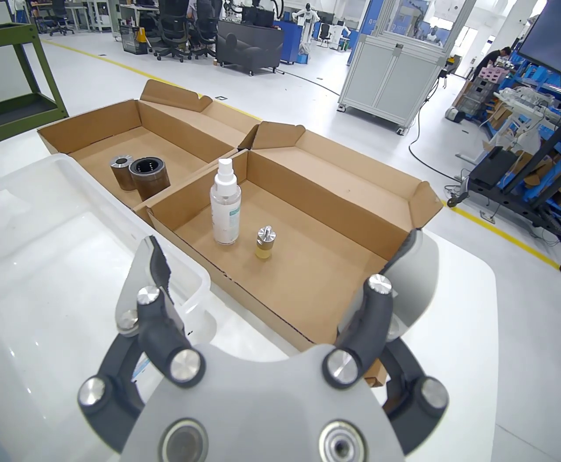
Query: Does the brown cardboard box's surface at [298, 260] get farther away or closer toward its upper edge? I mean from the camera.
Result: Farther away
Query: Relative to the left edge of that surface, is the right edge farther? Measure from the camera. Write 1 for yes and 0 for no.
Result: 1
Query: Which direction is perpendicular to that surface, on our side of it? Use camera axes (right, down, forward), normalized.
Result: x=0.14, y=-0.61, z=-0.78
